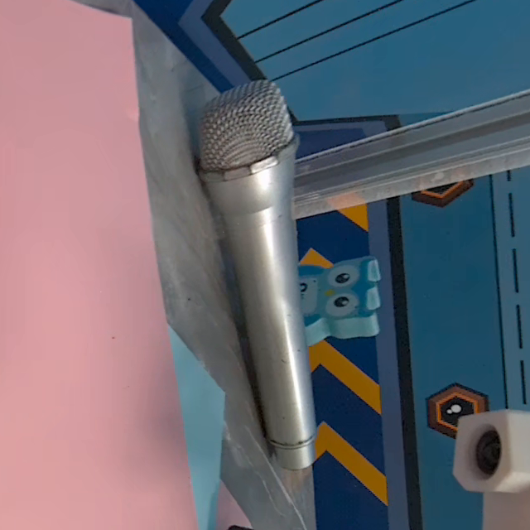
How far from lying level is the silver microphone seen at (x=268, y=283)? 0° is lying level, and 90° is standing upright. 4°.
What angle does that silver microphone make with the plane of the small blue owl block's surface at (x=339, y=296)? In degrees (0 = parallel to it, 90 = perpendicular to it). 70°.
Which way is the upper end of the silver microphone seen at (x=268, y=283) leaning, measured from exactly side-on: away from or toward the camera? Toward the camera.
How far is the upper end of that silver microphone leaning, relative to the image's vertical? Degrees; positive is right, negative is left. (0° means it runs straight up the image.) -8
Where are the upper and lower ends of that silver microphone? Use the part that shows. (x=239, y=86) and (x=295, y=469)
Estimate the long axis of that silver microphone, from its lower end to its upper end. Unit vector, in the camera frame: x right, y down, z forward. x=-0.17, y=-0.88, z=-0.44
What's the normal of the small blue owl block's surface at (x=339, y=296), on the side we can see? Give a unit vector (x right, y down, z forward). x=-0.27, y=-0.67, z=-0.69
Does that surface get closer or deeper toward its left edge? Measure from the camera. Deeper.
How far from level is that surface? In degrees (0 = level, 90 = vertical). 90°.
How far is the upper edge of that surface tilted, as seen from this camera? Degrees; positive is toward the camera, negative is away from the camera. -40
